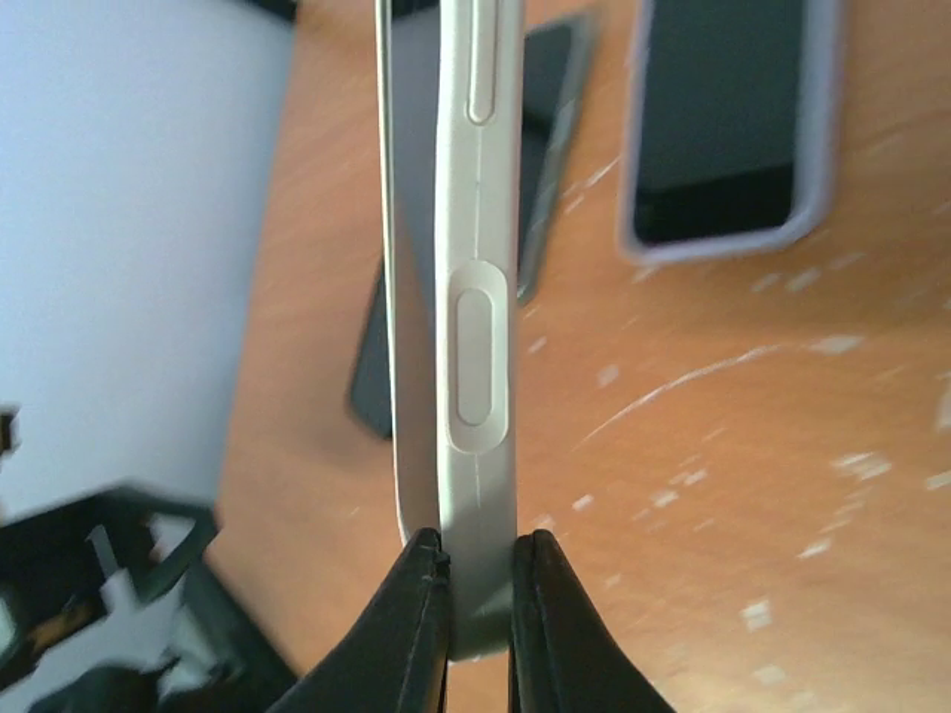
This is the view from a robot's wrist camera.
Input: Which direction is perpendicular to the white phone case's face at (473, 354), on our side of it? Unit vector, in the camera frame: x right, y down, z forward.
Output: (0.10, 0.12, -0.99)
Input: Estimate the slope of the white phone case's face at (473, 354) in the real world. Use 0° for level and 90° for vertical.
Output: 60°.
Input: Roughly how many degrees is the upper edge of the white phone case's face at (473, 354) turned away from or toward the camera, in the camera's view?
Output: 7° toward the camera.
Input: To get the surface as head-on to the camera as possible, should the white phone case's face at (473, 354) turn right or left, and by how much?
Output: Turn it 6° left.
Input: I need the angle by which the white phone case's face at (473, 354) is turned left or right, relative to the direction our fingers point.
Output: 7° right.
